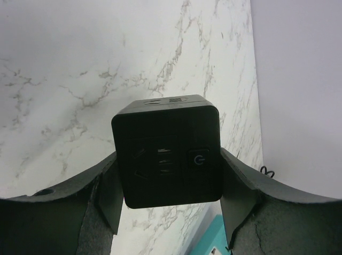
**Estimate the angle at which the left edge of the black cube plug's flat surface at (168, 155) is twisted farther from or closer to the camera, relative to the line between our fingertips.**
2 degrees closer

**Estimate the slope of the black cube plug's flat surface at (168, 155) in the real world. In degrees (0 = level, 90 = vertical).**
52 degrees

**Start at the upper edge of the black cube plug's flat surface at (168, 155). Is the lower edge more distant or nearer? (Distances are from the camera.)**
More distant

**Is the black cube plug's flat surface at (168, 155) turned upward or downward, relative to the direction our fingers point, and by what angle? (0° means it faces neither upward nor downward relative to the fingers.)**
38 degrees up

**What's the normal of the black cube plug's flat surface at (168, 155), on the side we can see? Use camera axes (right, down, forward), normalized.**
x=0.02, y=0.21, z=-0.98

